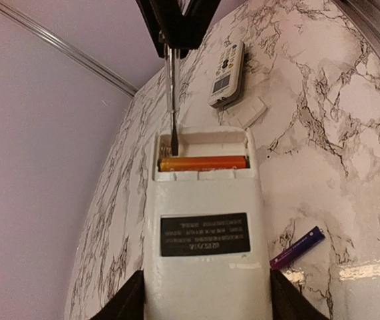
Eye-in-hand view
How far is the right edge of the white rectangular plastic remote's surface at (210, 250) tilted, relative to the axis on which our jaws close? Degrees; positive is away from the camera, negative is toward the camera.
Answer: 0
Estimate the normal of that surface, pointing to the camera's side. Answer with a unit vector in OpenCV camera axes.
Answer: [-0.09, -0.51, -0.86]
